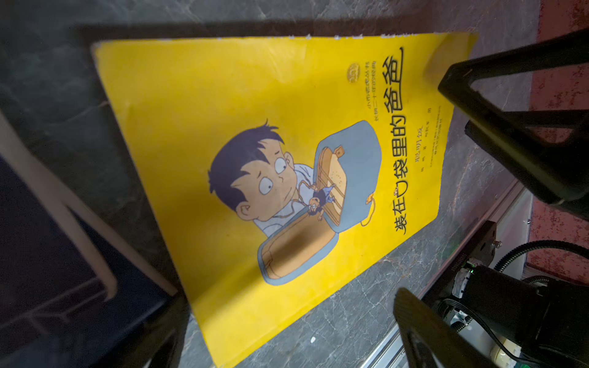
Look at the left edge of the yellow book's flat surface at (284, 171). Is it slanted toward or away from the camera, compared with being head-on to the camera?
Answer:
Toward the camera
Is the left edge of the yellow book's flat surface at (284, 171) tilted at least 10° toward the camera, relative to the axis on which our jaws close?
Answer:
Yes
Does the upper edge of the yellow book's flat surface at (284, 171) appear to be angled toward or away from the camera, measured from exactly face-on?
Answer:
Toward the camera
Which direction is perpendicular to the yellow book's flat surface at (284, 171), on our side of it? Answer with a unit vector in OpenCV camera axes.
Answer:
[0.49, 0.27, -0.83]
